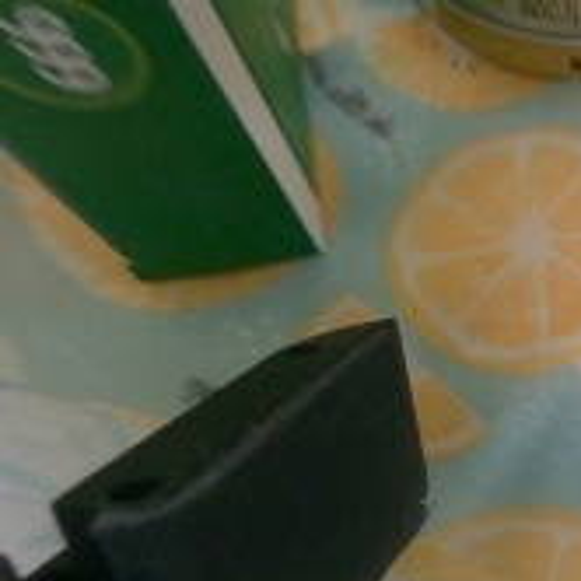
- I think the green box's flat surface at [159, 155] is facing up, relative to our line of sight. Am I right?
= no
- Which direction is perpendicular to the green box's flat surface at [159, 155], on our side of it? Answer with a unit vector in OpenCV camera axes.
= x=0.01, y=0.81, z=-0.59
